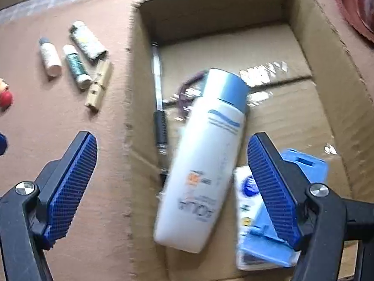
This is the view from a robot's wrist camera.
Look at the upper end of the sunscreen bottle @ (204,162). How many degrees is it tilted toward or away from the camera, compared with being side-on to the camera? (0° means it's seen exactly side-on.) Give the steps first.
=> Ends: upper (229,72); lower (174,249)
Axis, lower to upper (right, down, forward): [0.30, -0.91, 0.28]
Result: 14° away
